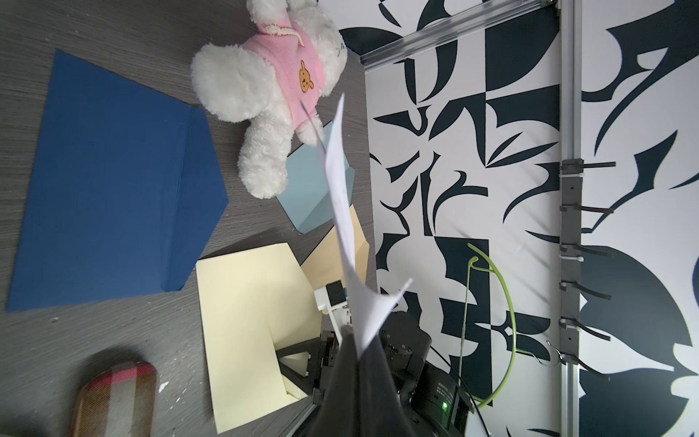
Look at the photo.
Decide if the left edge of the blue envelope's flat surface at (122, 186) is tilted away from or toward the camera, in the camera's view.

toward the camera

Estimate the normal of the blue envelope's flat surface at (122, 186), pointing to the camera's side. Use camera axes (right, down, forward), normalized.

[0.80, 0.01, -0.60]

